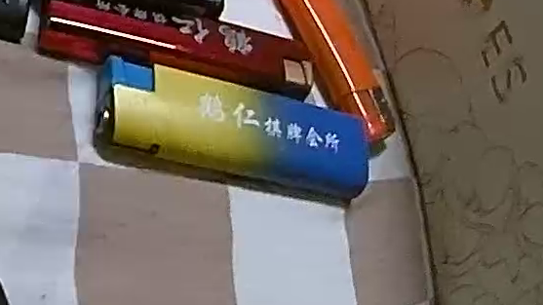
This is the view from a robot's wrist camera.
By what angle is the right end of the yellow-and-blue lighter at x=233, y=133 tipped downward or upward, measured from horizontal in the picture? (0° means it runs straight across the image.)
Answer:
15° downward
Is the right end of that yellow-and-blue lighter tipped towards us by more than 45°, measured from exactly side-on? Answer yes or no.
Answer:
no
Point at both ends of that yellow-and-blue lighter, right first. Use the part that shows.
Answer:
x=369, y=172 and x=93, y=96
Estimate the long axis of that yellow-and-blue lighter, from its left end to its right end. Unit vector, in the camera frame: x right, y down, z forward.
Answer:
[0.85, 0.22, 0.48]
